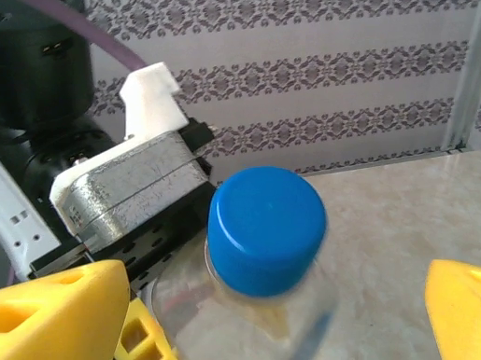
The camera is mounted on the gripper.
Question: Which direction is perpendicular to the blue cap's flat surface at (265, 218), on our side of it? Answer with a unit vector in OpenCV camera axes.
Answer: x=0.05, y=-0.54, z=-0.84

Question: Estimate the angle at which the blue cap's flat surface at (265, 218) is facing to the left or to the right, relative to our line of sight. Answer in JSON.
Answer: {"direction": "right", "degrees": 7}

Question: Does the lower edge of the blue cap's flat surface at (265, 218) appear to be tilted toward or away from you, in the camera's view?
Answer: toward

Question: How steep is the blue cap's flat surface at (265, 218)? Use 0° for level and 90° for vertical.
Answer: 20°

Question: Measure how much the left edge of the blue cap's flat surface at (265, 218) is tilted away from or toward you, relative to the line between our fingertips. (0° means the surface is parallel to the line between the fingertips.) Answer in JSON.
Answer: {"direction": "toward", "degrees": 8}

